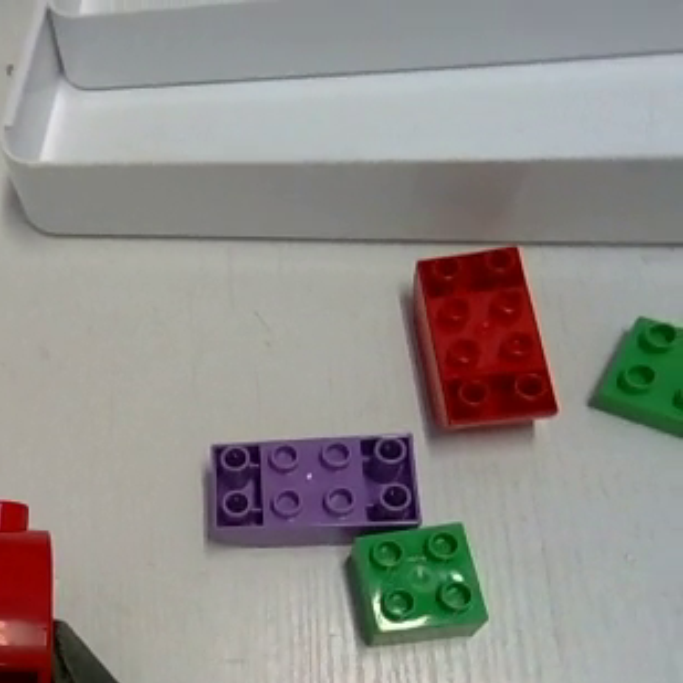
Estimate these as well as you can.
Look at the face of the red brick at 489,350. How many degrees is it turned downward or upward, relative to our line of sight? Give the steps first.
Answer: Normal (right, down, forward): x=0.02, y=-0.53, z=-0.85
Result: up by 31°
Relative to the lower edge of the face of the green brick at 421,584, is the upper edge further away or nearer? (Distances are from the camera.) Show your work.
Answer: Normal (right, down, forward): x=0.07, y=-0.54, z=-0.84
Result: further away
